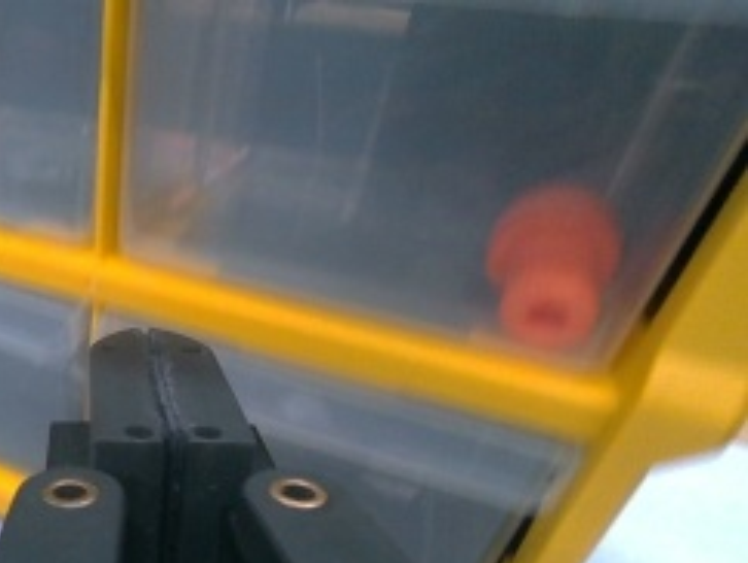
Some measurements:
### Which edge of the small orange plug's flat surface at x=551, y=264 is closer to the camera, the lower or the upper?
the upper edge

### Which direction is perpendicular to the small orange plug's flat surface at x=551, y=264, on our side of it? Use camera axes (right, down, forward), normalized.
[-0.13, 0.35, -0.93]

